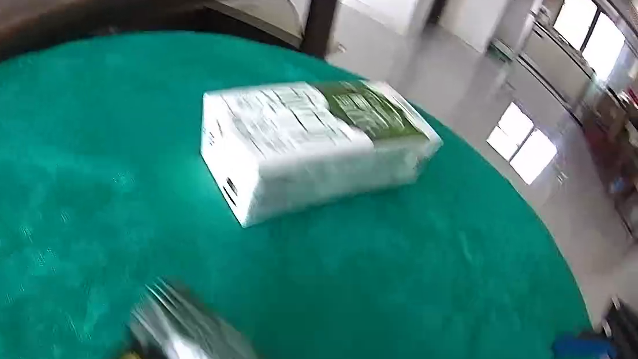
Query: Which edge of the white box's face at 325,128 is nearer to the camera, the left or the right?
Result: Left
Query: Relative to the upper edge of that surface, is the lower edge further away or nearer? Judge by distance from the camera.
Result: Nearer
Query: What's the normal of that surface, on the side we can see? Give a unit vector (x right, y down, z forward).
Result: x=0.34, y=-0.63, z=-0.70
